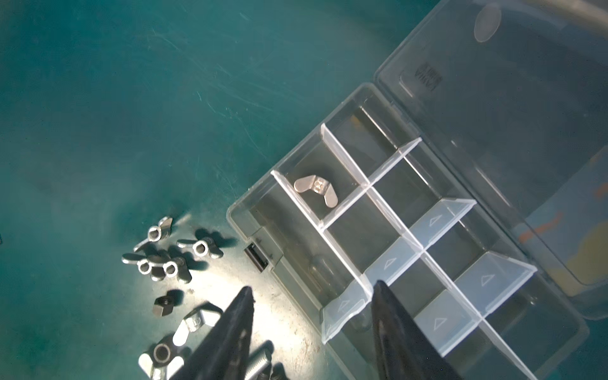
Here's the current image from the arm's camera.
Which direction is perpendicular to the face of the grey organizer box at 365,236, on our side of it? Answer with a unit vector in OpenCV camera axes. x=-0.07, y=0.00, z=-1.00
